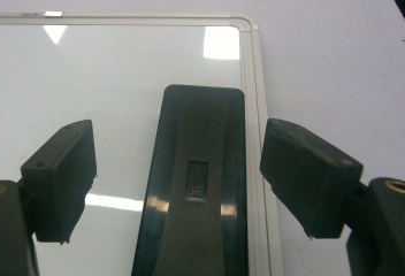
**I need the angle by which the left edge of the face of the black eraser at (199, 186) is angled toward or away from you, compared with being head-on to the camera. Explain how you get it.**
Normal (right, down, forward): (0.07, -0.49, -0.87)
Result: Toward by 4 deg.

